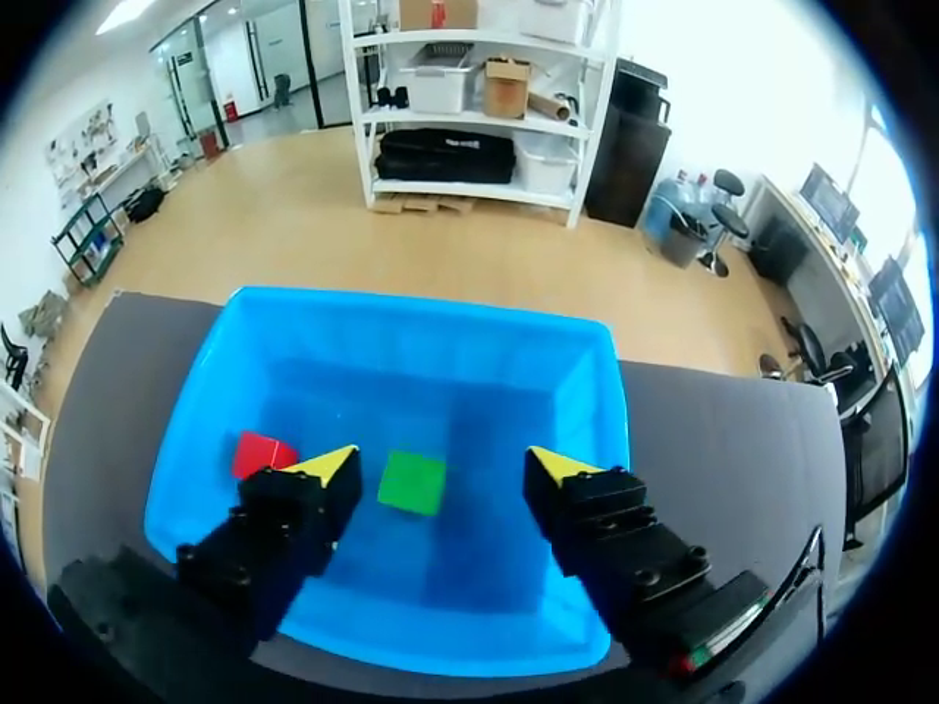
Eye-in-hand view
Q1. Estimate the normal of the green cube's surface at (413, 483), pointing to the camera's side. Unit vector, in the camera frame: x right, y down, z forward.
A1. [0.09, -0.51, -0.85]

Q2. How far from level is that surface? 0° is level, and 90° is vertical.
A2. 1°

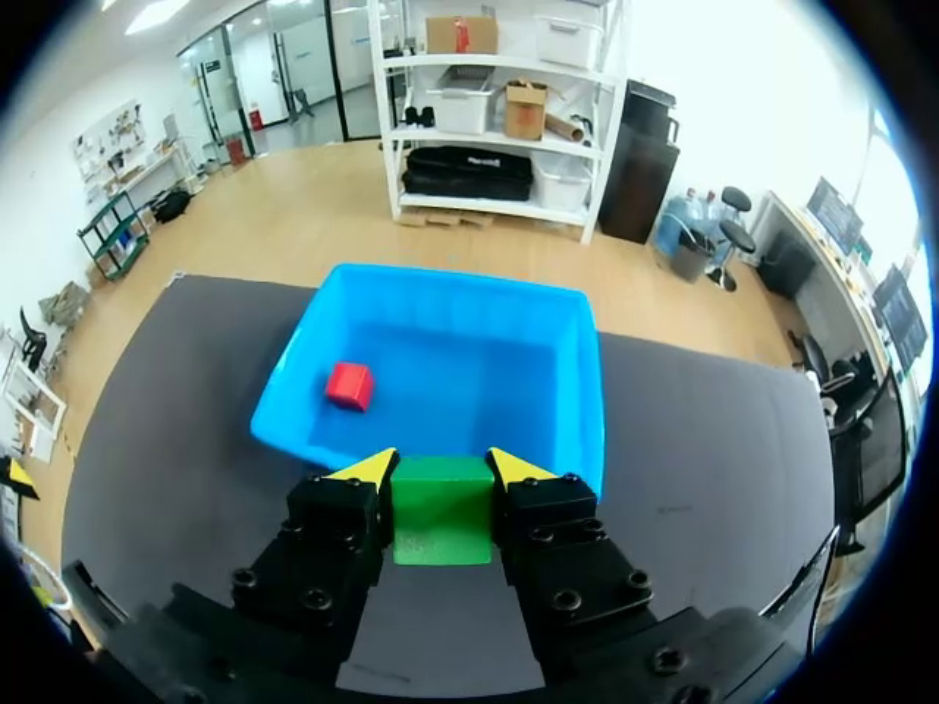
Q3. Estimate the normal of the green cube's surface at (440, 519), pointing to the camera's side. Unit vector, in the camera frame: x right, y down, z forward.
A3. [0.13, -0.13, -0.98]

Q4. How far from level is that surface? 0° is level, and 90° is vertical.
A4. 28°

